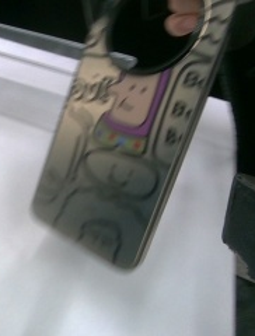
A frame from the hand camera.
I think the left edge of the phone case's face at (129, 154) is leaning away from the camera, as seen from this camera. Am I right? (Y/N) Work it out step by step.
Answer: Normal (right, down, forward): (-0.30, -0.03, -0.95)
Result: Y
